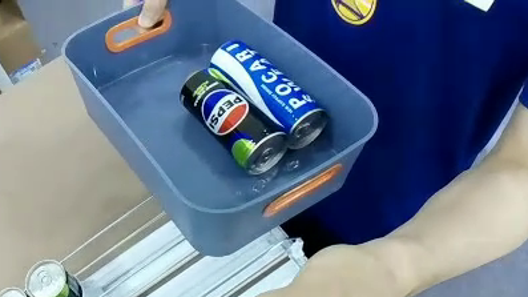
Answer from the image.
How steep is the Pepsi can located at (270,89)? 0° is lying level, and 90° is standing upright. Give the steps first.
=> Ends: left (220,46); right (319,134)
Axis, right to left (right, down, forward): [-0.60, -0.63, 0.50]
Up: [0.02, -0.58, -0.82]
Result: 3 degrees
